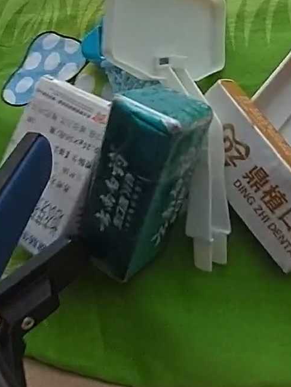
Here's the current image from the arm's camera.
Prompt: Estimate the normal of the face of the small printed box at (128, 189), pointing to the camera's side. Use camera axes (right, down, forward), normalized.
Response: [-0.42, 0.42, -0.80]

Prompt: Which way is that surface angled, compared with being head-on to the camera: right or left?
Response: Left

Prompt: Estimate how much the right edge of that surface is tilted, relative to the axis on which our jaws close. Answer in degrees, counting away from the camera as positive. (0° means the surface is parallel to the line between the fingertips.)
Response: -20

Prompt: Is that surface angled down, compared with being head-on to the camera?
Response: Yep

